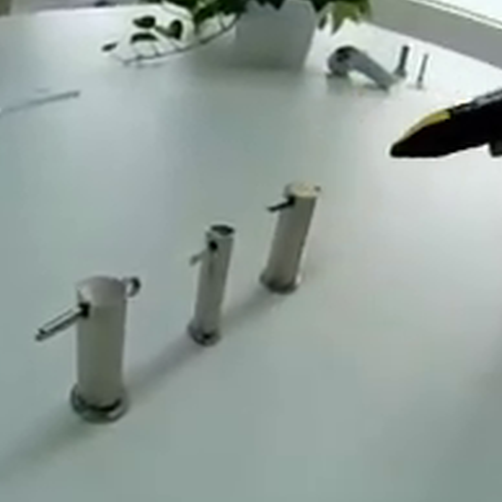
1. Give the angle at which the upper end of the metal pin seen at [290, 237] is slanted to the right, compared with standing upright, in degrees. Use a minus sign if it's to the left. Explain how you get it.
Ends: upper [303, 182]; lower [276, 292]
Axis, lower to upper (right, down, forward): (0.18, -0.86, -0.48)
Up: (0.18, -0.84, -0.51)
Result: 0
